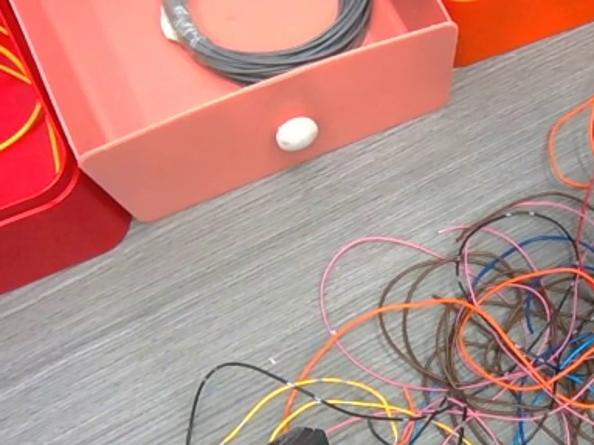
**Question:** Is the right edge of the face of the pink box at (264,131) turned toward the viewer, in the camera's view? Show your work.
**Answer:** Normal (right, down, forward): [0.38, 0.81, -0.45]
Result: no

